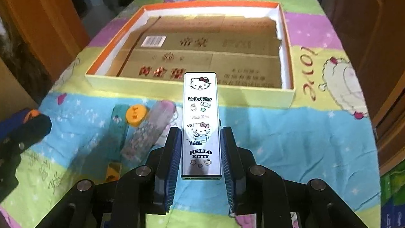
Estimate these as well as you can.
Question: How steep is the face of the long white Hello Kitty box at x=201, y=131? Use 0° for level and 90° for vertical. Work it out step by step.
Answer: Normal (right, down, forward): (-0.10, -0.41, -0.91)
Up: (-0.13, -0.56, -0.82)
Result: 10°

